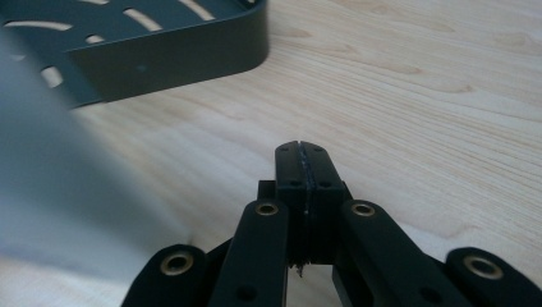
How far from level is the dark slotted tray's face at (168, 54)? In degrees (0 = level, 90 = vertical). 89 degrees
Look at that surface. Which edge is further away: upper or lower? Lower
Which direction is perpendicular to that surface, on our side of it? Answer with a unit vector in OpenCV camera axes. [0.29, 0.81, -0.50]
